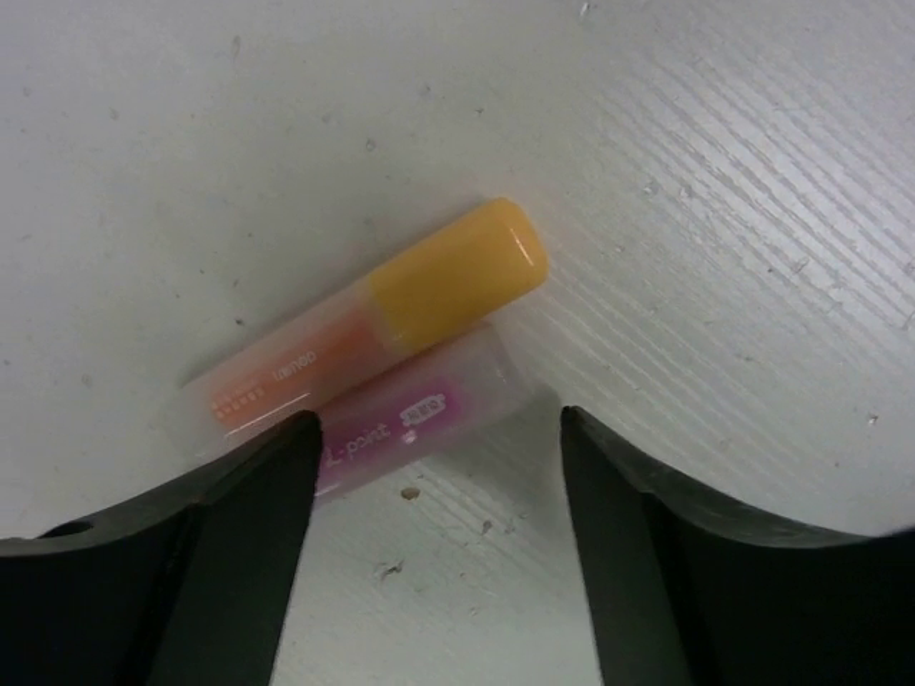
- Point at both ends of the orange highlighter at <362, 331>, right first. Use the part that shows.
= <535, 232> and <174, 440>
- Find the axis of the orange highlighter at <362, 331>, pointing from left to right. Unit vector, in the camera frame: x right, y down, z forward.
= [0.85, -0.45, -0.28]
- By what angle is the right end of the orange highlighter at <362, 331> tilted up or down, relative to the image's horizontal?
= up by 30 degrees
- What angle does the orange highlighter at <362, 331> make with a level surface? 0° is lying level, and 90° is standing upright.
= 4 degrees
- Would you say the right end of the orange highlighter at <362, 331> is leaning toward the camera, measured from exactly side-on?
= yes
